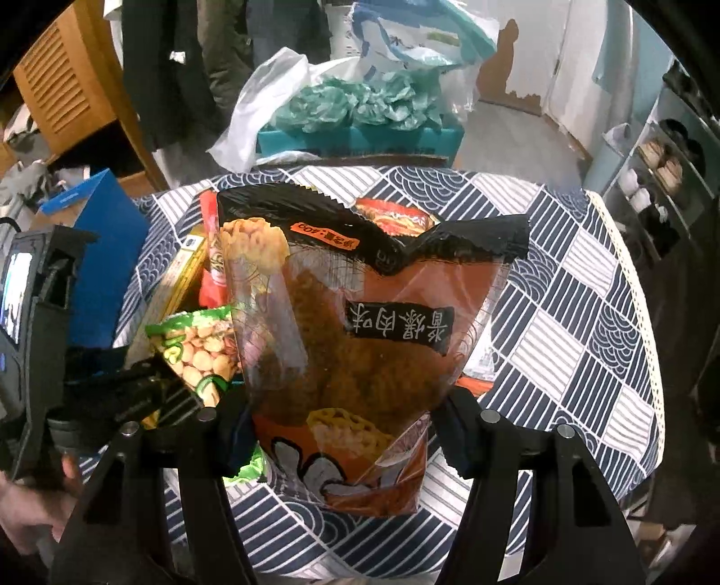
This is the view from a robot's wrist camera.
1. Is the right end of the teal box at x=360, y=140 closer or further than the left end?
Further.
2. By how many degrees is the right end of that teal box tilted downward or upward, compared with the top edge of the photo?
0 degrees.
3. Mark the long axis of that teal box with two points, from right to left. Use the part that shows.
x=463, y=148 and x=257, y=146
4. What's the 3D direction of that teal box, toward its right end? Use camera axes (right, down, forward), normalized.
[0.99, -0.06, 0.12]
